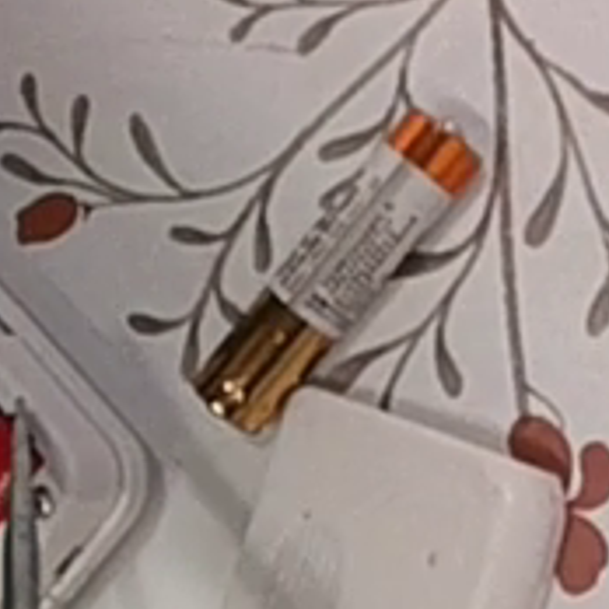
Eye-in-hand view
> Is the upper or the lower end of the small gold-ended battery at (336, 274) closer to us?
upper
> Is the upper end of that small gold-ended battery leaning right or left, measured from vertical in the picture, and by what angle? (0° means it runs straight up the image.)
right by 39°
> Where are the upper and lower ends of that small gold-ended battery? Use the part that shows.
(452, 130) and (220, 418)
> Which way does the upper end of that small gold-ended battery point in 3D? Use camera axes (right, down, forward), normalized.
x=0.61, y=-0.77, z=-0.17
